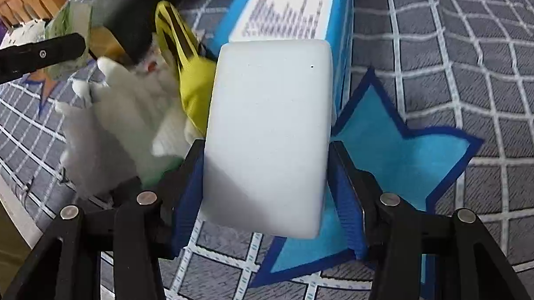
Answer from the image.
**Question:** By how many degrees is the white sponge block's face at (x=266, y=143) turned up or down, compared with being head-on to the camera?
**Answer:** Up by 3 deg

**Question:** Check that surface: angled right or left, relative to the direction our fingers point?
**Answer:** Left

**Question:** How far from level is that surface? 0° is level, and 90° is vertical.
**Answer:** 21 deg

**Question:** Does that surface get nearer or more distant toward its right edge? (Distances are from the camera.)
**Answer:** Nearer

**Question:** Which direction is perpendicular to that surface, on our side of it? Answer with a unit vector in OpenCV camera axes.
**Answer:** (-0.21, -0.02, -0.98)

